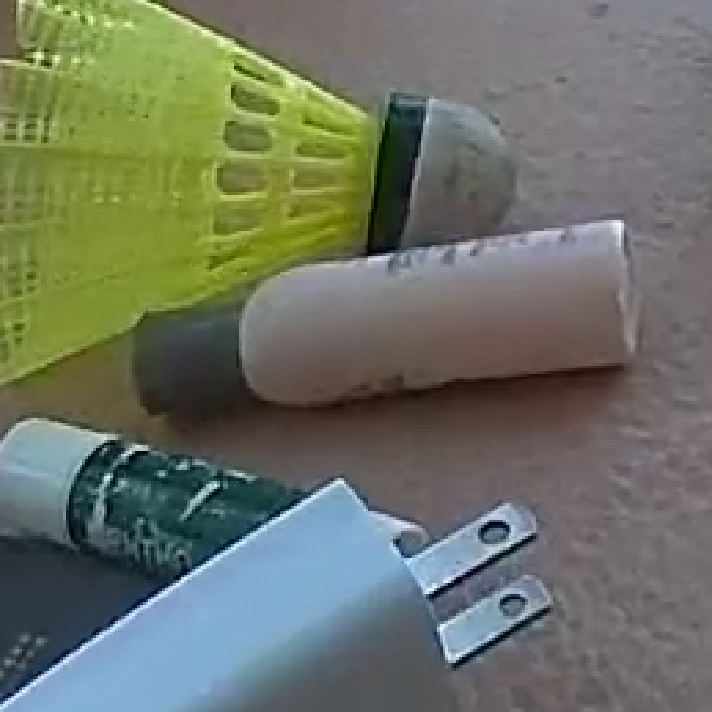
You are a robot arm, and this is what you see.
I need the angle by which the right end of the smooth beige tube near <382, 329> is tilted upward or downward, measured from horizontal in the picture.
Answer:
Upward by 10°
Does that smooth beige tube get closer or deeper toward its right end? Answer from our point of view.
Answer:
Closer
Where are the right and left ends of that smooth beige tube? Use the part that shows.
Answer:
<635, 291> and <132, 380>
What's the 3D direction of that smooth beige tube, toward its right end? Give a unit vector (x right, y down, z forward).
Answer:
[0.94, -0.12, -0.31]
